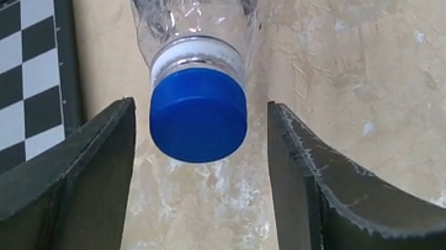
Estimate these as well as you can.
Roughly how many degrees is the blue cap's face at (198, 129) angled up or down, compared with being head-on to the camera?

Down by 44°.

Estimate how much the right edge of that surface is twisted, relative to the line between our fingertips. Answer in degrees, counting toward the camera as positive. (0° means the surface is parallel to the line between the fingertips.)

0

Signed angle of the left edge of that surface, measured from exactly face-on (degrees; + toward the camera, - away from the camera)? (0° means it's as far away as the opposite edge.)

-3

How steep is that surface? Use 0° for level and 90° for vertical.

62°.

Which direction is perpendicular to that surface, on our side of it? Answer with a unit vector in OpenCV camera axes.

x=0.00, y=0.68, z=-0.73

